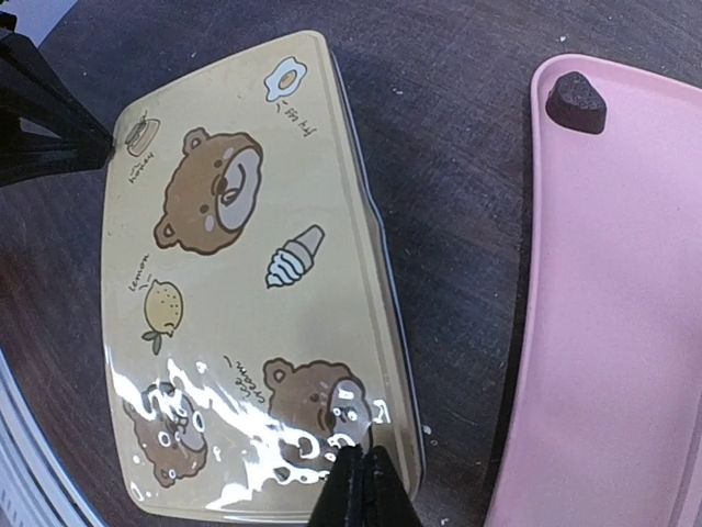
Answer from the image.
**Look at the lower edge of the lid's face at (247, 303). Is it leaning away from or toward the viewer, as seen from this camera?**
Toward

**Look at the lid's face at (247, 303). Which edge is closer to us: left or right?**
Right

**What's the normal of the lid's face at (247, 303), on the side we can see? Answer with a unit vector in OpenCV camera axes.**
x=-0.22, y=-0.23, z=-0.95

